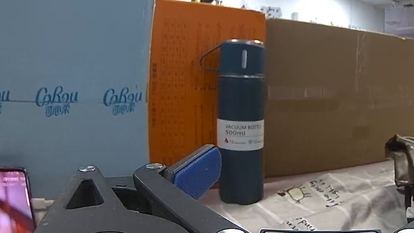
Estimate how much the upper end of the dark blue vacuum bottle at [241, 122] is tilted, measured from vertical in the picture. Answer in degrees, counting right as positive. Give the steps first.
Ends: upper [241, 39]; lower [244, 204]
Result: -1

